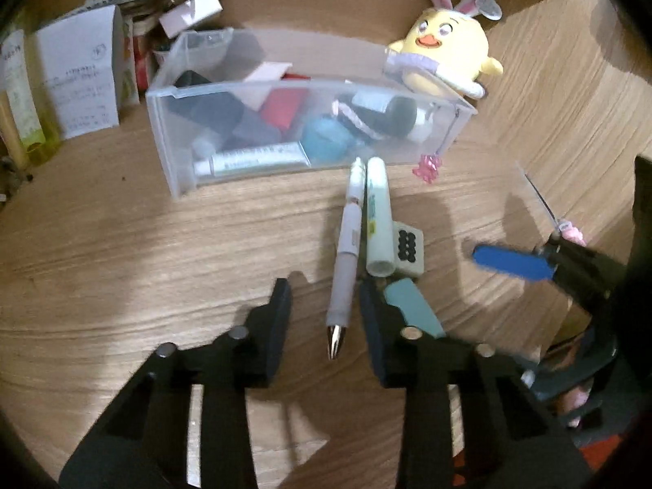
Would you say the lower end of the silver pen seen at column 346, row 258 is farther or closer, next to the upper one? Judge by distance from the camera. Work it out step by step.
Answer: Ends: lower column 331, row 359; upper column 358, row 157
Axis, upper to lower (right, down, forward): x=-0.16, y=0.80, z=-0.58
Result: Closer
